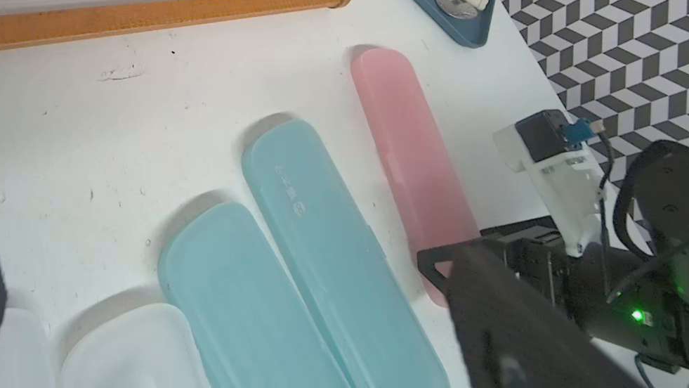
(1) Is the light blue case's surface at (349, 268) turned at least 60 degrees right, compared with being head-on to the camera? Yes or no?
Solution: No
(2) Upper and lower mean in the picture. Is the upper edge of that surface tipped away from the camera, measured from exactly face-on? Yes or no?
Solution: Yes
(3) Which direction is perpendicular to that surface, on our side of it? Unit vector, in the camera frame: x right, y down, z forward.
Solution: [0.67, -0.24, -0.71]
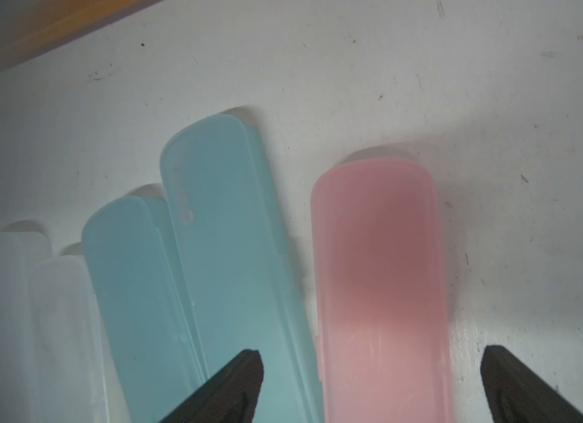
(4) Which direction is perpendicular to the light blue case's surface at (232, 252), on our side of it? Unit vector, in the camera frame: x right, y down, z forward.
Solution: [-0.43, -0.03, -0.90]
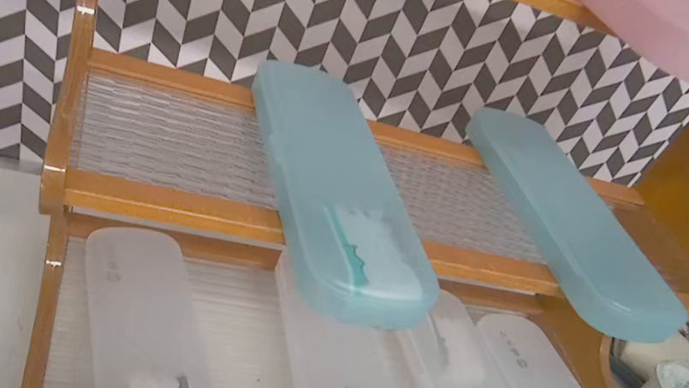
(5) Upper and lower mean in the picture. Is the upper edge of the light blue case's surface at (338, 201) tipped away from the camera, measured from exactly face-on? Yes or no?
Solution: Yes
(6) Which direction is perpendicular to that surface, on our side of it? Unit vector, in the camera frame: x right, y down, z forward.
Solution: [0.37, -0.75, -0.55]
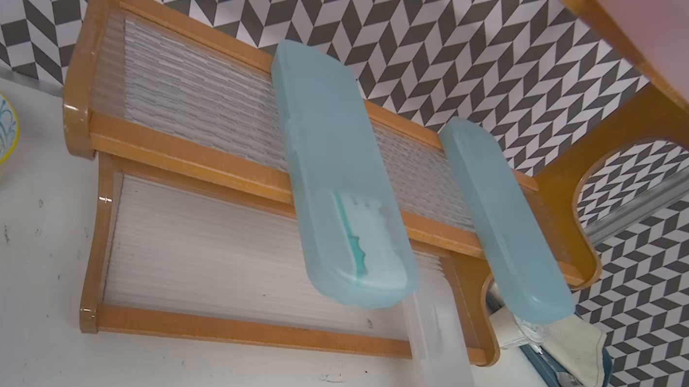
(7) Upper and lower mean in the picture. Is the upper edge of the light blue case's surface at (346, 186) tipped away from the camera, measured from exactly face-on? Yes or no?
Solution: Yes
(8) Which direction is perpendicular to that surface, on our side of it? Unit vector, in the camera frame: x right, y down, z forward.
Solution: [0.50, -0.65, -0.58]
